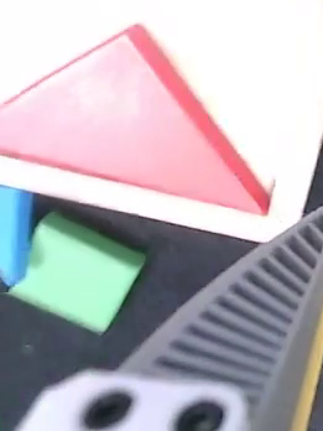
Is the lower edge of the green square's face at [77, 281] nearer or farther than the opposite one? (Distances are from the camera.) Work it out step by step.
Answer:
Normal (right, down, forward): [-0.32, 0.57, -0.75]
Result: Farther
